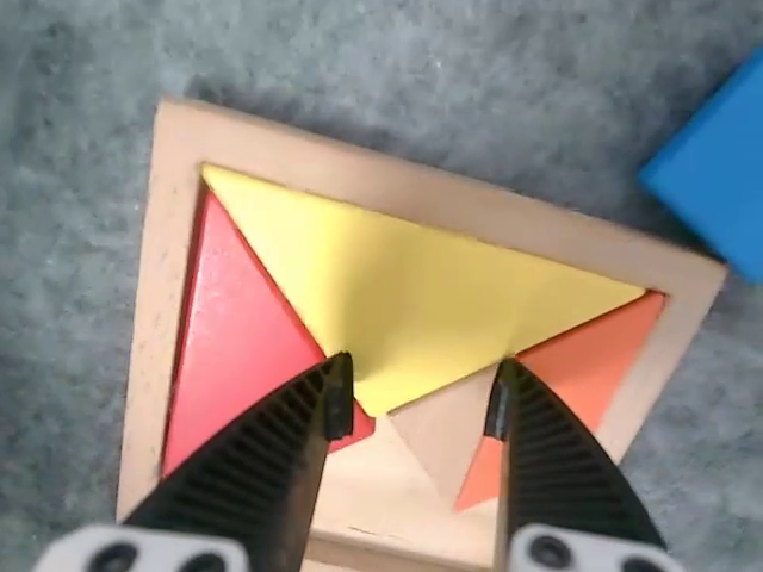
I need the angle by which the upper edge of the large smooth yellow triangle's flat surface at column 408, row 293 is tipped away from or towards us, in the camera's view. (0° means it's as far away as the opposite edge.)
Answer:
27 deg towards us
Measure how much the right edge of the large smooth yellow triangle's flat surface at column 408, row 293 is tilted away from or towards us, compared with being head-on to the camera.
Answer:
1 deg towards us
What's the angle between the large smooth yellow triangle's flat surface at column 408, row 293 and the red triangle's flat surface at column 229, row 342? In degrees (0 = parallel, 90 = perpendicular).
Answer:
2 deg
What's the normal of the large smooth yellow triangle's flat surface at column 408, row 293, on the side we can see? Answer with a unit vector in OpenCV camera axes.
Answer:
[-0.06, 0.44, -0.90]
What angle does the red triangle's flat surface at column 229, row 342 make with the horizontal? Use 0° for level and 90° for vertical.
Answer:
2 deg
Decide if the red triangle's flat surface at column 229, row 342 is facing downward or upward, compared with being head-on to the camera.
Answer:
downward
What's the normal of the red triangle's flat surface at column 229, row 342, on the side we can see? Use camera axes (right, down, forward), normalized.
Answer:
[-0.05, 0.42, -0.91]
